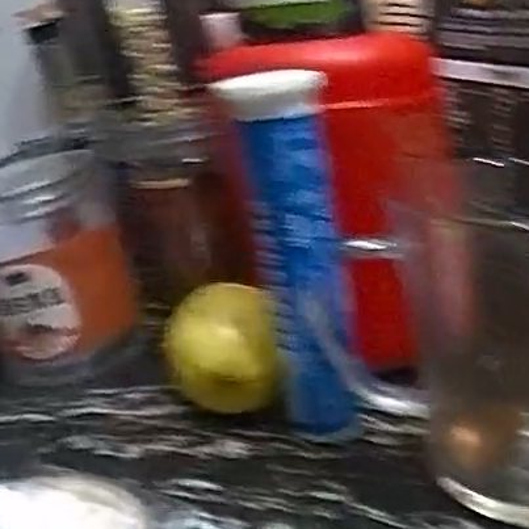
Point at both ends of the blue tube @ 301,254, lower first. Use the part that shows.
327,439 and 267,72
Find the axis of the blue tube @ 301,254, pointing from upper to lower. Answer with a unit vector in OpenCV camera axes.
x=0.15, y=0.95, z=0.28
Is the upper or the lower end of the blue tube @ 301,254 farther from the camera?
lower
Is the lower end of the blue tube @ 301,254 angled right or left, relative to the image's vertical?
right
